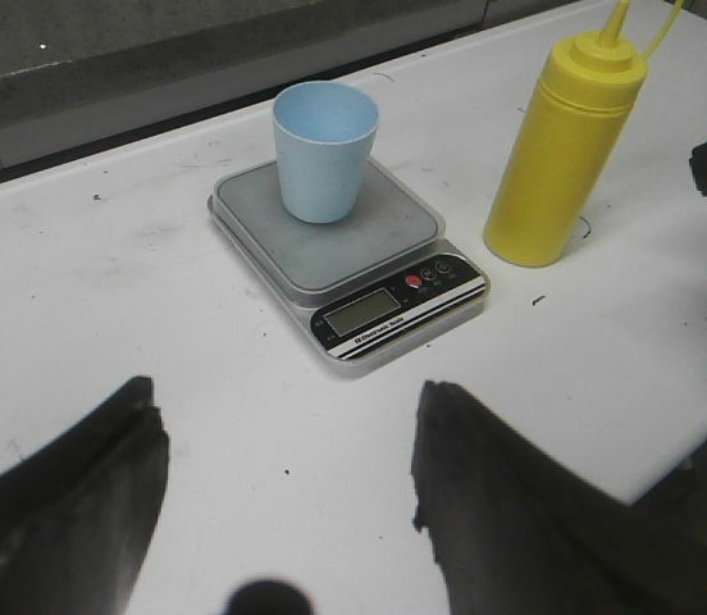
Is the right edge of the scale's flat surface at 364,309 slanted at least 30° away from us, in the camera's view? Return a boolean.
false

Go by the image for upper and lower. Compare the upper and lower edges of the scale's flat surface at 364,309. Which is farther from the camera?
the upper edge

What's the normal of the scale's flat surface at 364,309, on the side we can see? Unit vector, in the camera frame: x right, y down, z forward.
[0.19, -0.57, -0.80]

